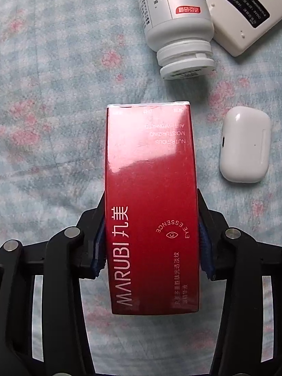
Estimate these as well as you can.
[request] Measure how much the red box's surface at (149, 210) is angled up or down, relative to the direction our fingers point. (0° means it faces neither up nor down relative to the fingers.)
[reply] 30 degrees up
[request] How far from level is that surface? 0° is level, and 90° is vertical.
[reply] 16 degrees
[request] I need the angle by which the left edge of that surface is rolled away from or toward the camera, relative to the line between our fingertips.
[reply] 1 degree toward
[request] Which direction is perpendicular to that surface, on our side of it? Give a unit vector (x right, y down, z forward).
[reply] x=-0.03, y=-0.03, z=-1.00
